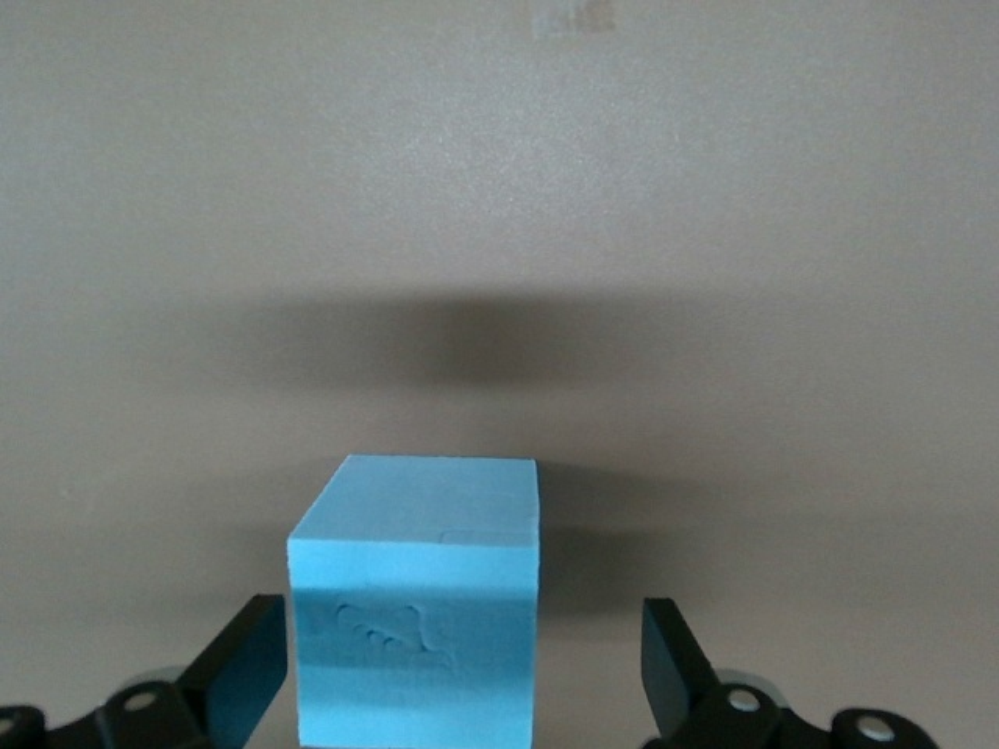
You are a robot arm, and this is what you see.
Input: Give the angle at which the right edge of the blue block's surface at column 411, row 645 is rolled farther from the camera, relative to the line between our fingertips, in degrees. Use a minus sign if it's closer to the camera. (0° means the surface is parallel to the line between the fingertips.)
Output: -1
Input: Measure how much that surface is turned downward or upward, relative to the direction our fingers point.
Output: downward by 8 degrees
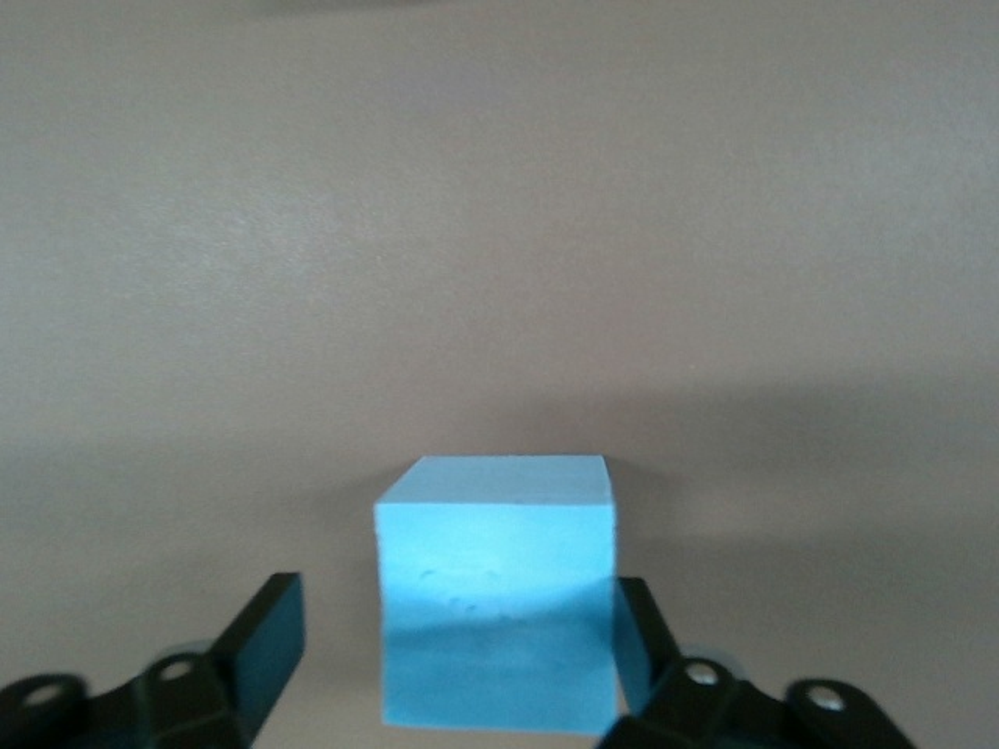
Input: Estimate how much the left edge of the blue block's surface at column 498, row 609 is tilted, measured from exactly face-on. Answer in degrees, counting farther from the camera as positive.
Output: 5
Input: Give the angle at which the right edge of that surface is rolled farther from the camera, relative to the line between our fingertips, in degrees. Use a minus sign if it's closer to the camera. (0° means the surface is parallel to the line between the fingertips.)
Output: -5
